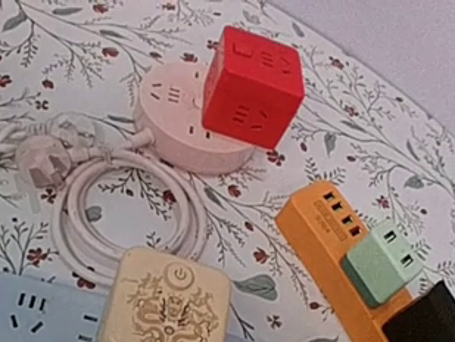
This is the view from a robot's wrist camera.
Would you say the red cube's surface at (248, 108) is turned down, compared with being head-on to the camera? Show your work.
Normal (right, down, forward): [-0.18, 0.69, -0.70]
Result: Yes.
